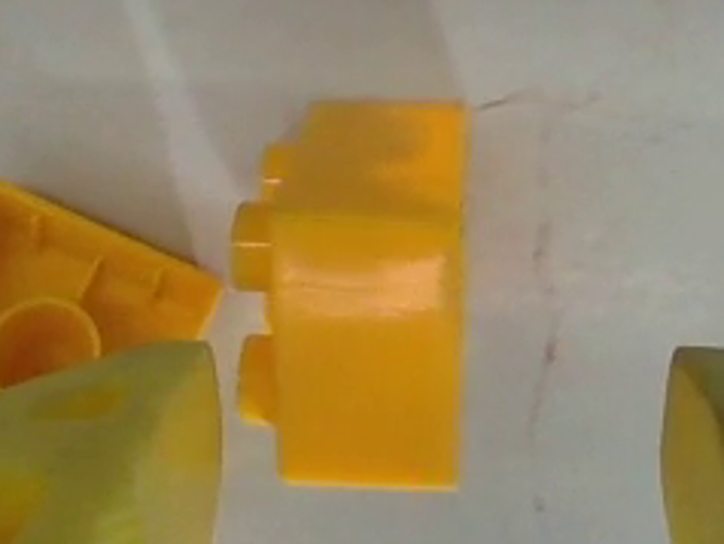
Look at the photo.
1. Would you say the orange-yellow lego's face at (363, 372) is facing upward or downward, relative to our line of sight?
downward
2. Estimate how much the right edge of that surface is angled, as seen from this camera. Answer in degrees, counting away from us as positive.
-6
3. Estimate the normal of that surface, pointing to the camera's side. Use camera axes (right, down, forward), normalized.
(-0.09, 0.46, -0.88)
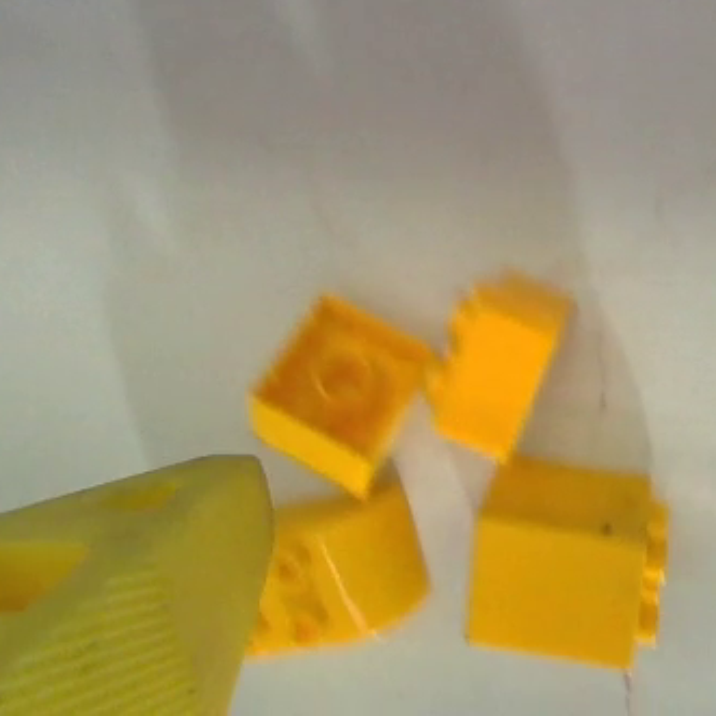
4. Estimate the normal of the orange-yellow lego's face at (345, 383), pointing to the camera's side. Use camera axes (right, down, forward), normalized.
(0.07, -0.37, -0.93)
